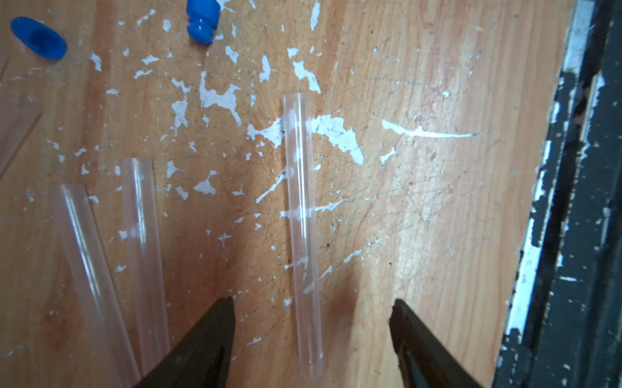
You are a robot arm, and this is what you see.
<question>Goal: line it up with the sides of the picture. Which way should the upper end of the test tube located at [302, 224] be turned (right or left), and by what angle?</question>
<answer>Turn it right by 3°</answer>
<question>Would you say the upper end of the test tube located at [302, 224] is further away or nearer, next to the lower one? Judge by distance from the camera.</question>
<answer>Nearer</answer>
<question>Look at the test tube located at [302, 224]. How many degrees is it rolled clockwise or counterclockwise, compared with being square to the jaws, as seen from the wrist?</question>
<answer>Counterclockwise by 3°</answer>
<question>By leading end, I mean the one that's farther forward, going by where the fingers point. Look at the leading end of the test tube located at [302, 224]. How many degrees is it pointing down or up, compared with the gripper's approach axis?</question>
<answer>Up by 67°</answer>
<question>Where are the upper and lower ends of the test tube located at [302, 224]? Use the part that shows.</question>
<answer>[296, 92] and [311, 381]</answer>
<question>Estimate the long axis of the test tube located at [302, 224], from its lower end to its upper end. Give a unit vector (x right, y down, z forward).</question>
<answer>x=-0.05, y=-0.99, z=-0.09</answer>
